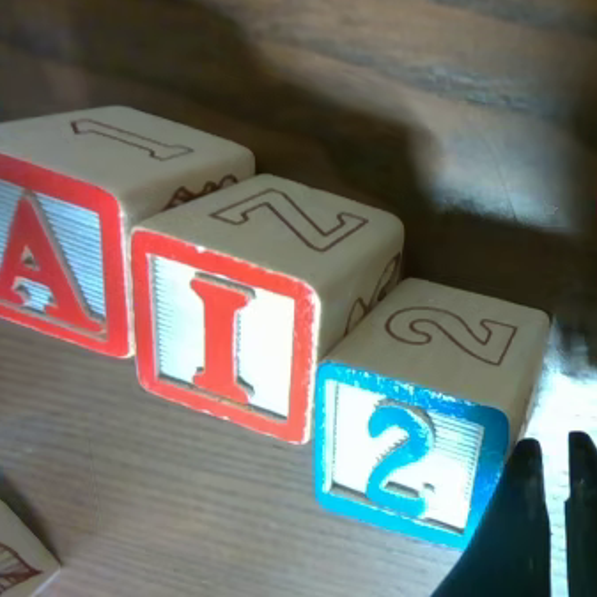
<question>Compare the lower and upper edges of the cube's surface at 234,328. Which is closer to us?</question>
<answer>The upper edge</answer>
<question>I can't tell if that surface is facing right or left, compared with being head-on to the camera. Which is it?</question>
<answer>Left</answer>
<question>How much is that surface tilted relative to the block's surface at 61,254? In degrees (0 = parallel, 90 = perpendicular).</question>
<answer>1°</answer>
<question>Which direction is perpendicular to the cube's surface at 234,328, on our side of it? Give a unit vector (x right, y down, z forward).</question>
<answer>(-0.52, 0.40, -0.76)</answer>
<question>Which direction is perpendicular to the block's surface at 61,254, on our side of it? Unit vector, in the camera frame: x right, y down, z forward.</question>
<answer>(-0.53, 0.39, -0.75)</answer>
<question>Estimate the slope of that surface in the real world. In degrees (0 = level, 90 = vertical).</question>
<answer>2°</answer>
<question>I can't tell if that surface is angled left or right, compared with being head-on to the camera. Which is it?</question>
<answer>Left</answer>
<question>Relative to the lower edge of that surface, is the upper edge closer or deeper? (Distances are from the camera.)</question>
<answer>Closer</answer>
